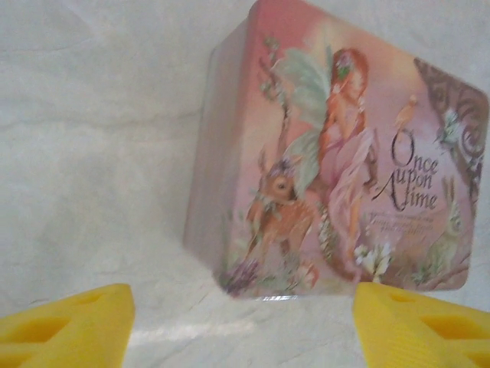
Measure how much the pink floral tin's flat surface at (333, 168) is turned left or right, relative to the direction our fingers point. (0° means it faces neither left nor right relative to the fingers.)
28° right
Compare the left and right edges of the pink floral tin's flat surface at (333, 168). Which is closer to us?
The left edge
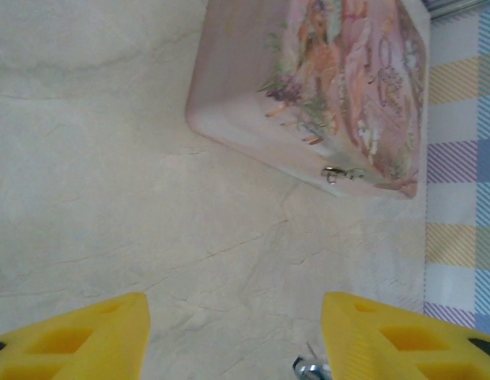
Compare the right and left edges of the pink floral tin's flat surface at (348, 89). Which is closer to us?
The left edge
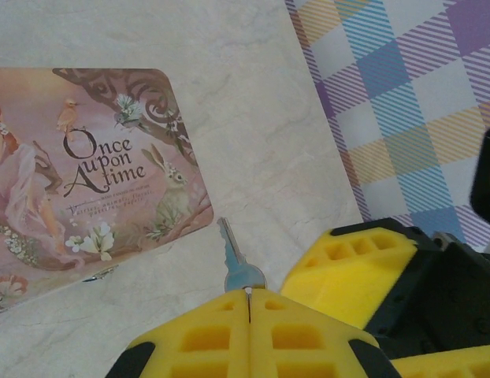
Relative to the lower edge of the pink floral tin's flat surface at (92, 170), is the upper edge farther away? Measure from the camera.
Yes
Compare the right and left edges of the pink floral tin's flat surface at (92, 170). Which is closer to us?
The left edge
